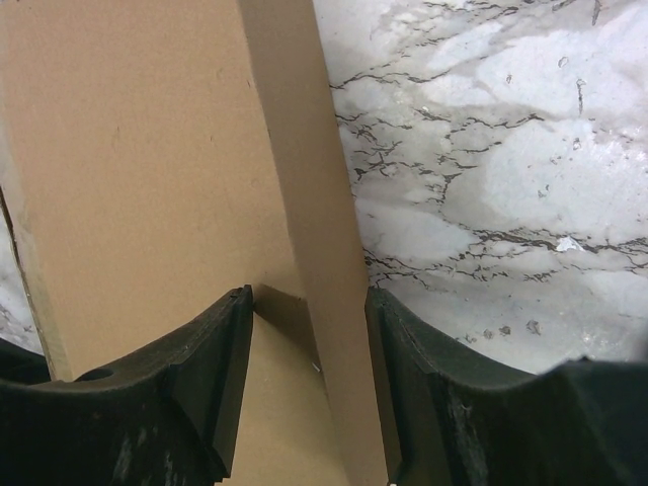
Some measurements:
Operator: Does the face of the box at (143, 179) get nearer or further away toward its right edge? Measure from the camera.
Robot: Nearer.
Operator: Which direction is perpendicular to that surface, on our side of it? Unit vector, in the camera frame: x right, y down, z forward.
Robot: [-0.48, 0.16, -0.87]
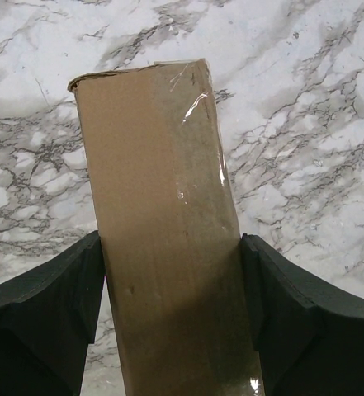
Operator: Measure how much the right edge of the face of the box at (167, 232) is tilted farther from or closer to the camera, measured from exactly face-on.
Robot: Farther by 1°.
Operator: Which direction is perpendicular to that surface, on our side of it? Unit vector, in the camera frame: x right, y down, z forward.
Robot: [0.06, -0.13, -0.99]
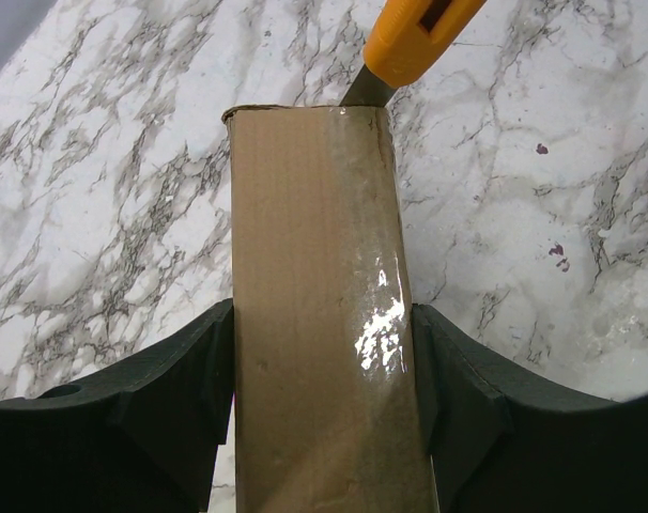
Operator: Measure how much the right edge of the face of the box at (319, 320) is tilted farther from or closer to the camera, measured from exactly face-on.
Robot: 0°.
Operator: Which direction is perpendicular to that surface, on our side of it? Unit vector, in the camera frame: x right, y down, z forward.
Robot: [0.00, -0.23, -0.97]
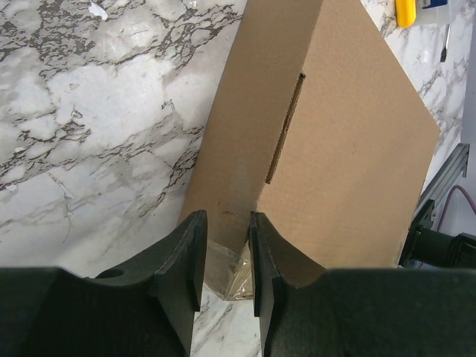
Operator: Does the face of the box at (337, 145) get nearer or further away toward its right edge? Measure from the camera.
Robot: Further away.
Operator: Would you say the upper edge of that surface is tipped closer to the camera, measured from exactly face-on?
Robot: Yes.
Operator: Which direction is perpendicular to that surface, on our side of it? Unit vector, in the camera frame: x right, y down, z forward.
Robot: [0.65, 0.21, -0.73]
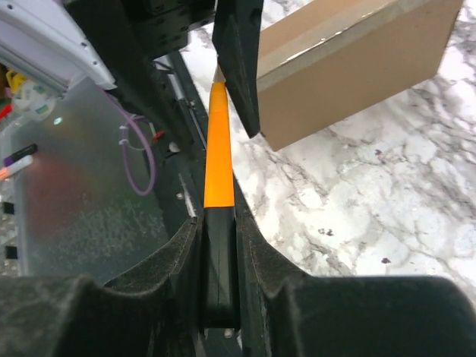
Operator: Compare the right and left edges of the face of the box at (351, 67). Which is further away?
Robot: Right.
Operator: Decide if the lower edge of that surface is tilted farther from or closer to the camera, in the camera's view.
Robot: Farther.
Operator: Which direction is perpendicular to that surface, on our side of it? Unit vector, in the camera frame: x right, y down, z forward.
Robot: [0.29, 0.87, -0.40]
